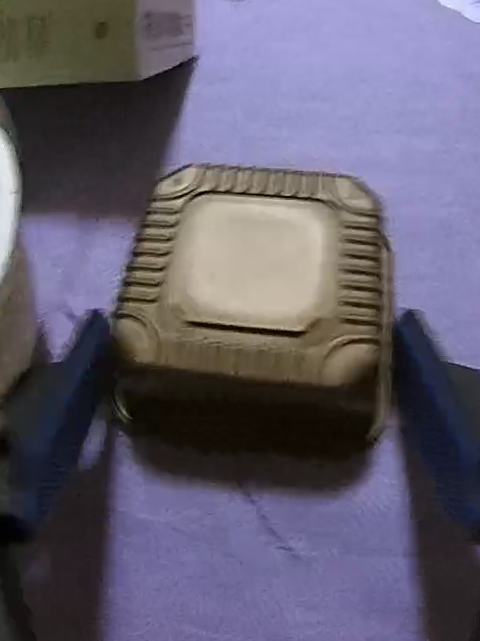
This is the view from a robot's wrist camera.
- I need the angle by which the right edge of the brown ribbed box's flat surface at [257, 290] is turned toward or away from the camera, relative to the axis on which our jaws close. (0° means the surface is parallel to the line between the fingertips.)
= Toward by 4 degrees
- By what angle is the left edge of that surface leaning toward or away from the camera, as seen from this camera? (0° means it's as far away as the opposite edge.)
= Away by 3 degrees
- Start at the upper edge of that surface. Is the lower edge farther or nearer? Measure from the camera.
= Nearer
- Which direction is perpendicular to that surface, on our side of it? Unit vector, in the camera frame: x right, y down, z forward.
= (-0.08, -0.39, -0.92)
